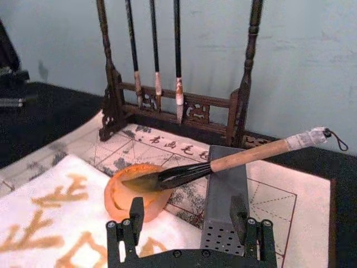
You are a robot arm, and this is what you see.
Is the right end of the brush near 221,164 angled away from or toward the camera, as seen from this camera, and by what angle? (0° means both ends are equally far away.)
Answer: 27° toward the camera
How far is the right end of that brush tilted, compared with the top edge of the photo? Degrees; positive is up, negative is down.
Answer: 16
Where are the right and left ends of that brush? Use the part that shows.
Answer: 330,132 and 124,191
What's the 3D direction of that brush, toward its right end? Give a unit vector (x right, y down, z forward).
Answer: [0.81, -0.32, -0.49]
